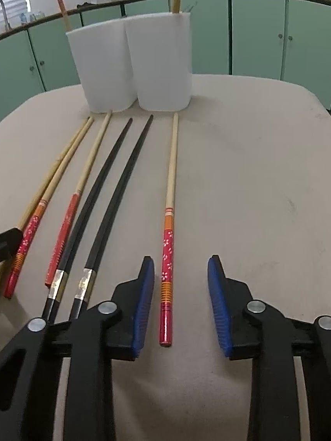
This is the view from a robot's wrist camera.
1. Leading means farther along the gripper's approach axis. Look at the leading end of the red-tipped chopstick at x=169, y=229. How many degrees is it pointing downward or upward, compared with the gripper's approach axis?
Up by 31 degrees
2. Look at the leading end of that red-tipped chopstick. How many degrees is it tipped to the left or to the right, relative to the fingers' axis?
Right by 1 degree
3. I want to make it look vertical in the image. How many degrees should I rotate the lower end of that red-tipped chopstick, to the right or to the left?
Turn it right by 3 degrees
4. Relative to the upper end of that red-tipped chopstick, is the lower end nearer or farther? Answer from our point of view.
Nearer
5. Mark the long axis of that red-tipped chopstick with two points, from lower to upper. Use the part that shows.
x=164, y=346 and x=175, y=112
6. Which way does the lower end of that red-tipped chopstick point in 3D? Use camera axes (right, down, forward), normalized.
(-0.05, 0.78, -0.63)
